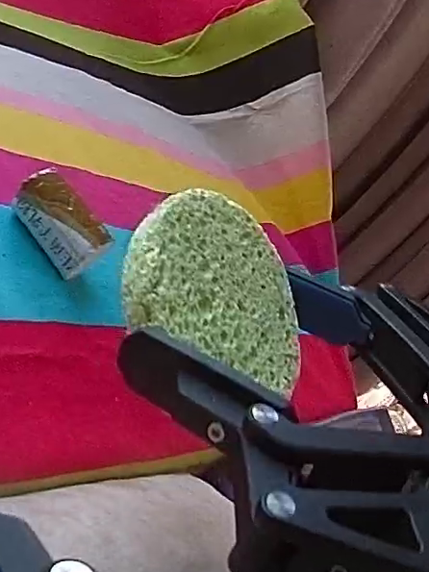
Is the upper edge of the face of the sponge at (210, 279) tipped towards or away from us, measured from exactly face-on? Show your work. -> Normal (right, down, forward): x=0.70, y=-0.35, z=-0.63
Result: away
